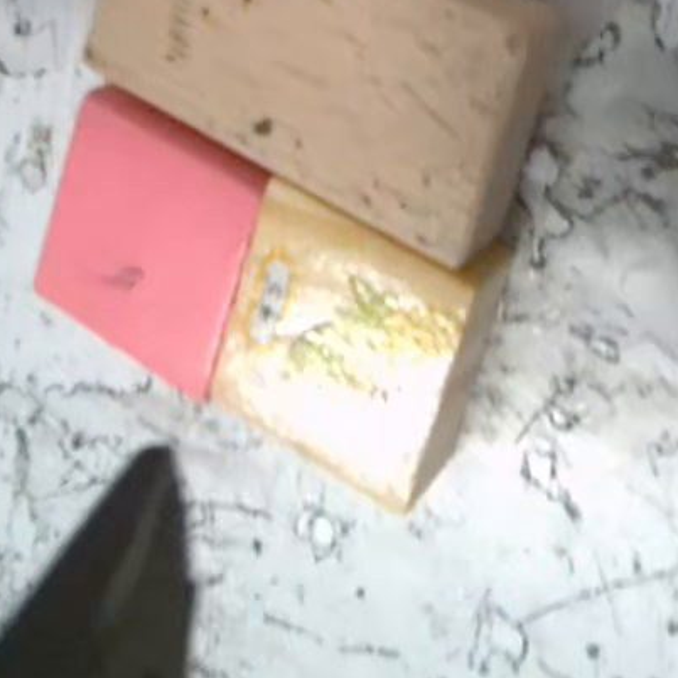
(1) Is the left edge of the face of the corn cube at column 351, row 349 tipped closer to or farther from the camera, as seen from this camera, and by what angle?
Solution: farther by 29 degrees
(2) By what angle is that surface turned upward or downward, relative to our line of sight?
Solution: down by 24 degrees
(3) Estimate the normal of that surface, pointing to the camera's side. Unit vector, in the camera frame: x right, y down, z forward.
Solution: x=-0.46, y=0.35, z=-0.81
